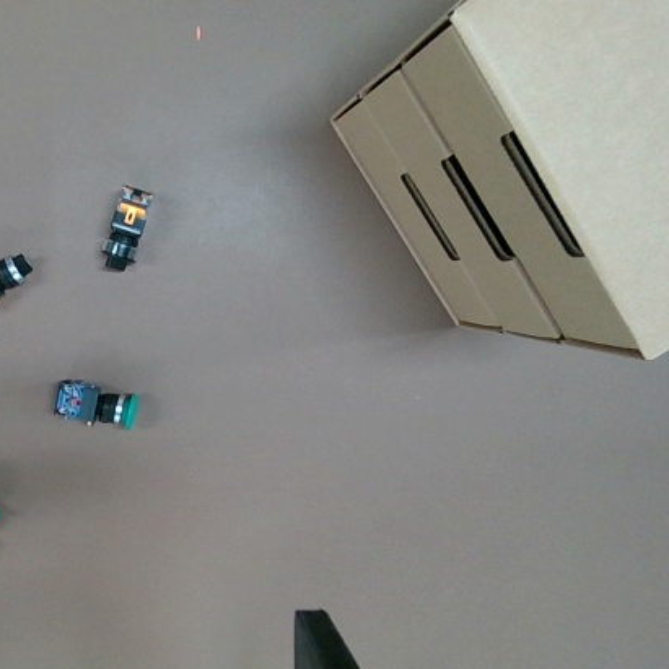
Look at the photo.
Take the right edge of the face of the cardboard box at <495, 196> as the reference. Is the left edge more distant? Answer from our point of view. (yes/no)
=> Yes
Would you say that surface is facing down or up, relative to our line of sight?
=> Down
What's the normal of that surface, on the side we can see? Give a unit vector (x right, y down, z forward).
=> (-0.80, 0.57, -0.18)
